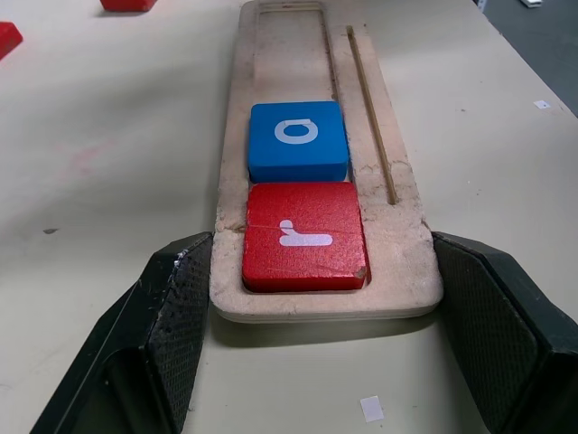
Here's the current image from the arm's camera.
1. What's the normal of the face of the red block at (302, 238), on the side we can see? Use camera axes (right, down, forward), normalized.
x=-0.02, y=-0.63, z=-0.78
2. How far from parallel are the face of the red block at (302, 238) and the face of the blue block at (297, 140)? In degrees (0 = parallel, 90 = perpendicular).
4°
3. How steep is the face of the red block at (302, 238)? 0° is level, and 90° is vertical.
3°
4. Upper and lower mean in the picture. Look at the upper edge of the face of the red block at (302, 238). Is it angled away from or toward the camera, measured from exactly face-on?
Away
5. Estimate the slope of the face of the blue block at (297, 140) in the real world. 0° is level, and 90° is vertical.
2°
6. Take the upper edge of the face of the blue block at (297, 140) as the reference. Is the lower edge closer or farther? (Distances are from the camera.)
Closer
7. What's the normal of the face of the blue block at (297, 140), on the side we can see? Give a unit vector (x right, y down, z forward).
x=-0.04, y=-0.58, z=-0.81
